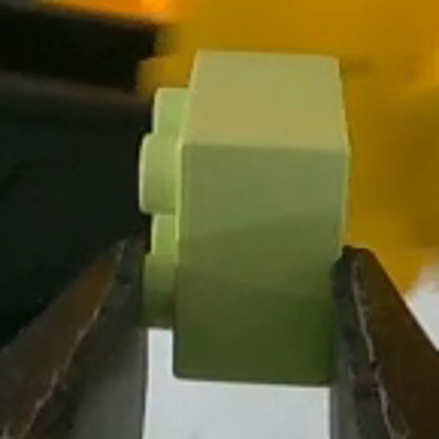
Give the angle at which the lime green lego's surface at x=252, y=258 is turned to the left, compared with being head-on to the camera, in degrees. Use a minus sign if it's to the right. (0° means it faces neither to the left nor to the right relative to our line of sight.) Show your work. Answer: Normal (right, down, forward): (-0.08, 0.39, -0.92)
Result: 4
